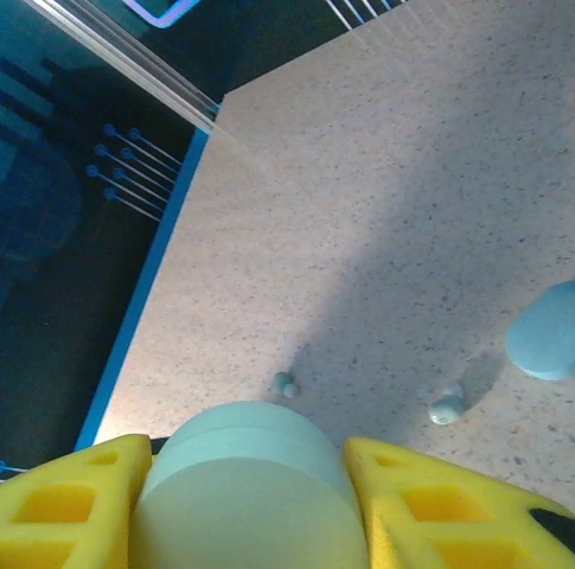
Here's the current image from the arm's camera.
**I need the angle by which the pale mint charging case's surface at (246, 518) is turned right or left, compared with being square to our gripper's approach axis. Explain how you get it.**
Normal (right, down, forward): [0.03, -0.02, -1.00]
Fingers: [-0.08, -0.43, 0.90]
Result: 4° left.

